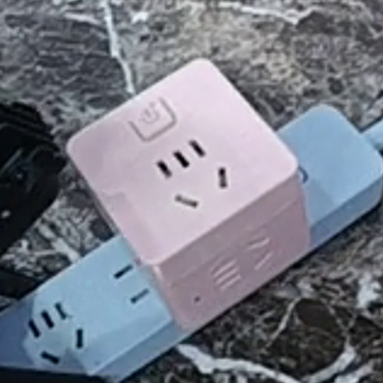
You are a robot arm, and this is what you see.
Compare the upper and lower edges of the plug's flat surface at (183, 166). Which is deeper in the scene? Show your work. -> Normal (right, down, forward): (-0.11, -0.39, -0.92)
Result: The upper edge.
